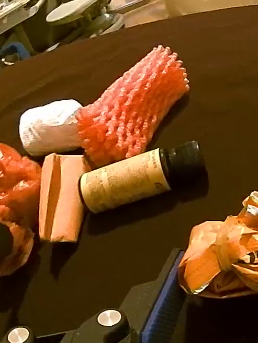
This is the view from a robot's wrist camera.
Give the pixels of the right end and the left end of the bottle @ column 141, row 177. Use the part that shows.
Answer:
column 202, row 157 and column 81, row 198
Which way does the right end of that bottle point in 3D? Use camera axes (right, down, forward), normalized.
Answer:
(0.92, -0.31, -0.24)
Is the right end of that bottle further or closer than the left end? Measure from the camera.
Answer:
closer
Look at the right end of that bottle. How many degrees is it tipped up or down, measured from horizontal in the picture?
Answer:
up by 19 deg
